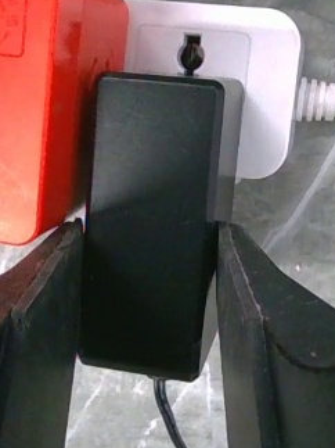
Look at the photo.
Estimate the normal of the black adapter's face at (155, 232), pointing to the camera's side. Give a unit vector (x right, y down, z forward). [-0.12, 0.16, -0.98]
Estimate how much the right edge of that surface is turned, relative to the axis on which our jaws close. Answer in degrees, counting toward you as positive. 6
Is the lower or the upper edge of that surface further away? the lower edge
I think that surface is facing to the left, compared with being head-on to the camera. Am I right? yes
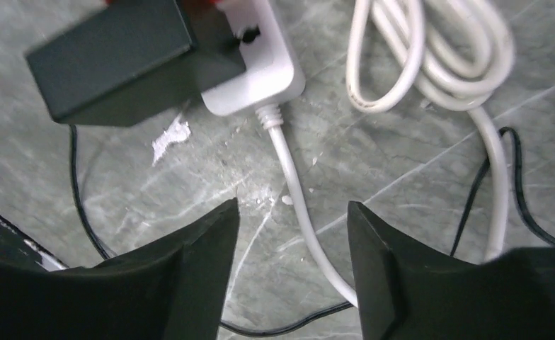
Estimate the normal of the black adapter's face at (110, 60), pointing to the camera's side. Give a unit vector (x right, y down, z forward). [-0.26, 0.14, -0.95]
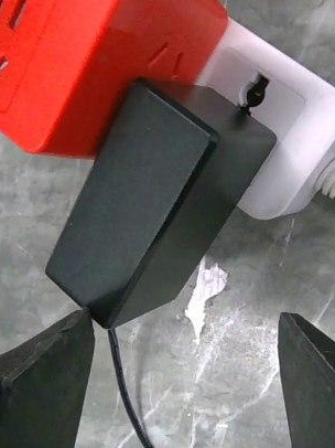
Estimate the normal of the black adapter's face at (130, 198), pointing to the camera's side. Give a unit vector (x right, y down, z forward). [-0.48, 0.10, -0.87]
